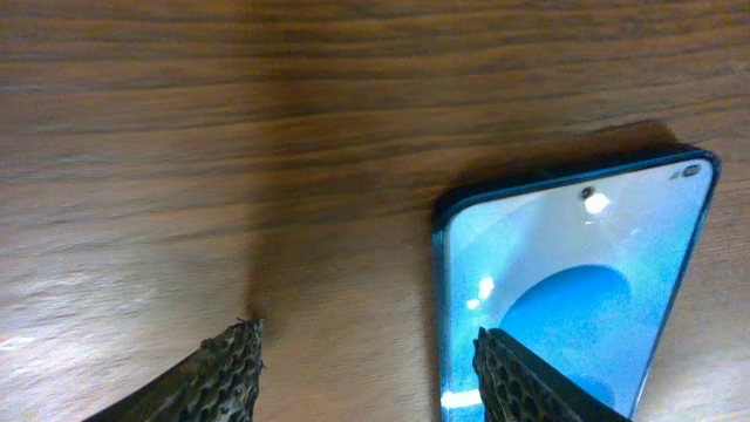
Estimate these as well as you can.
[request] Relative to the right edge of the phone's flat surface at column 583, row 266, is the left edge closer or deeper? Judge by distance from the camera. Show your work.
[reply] Normal (right, down, forward): [0.18, 0.45, -0.88]
Result: Closer.
